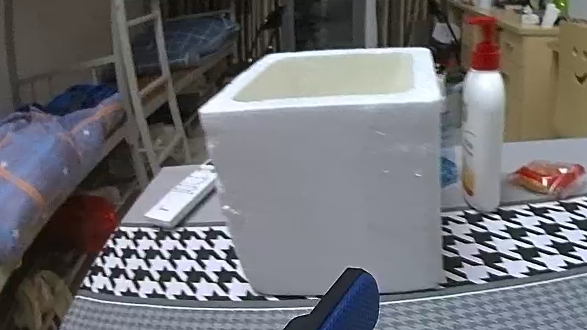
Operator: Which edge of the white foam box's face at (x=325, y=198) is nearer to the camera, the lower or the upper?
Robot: The upper edge
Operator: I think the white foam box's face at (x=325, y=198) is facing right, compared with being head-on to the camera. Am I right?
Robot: No
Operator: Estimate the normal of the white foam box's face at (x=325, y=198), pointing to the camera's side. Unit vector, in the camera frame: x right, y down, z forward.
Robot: [-0.23, 0.45, -0.86]
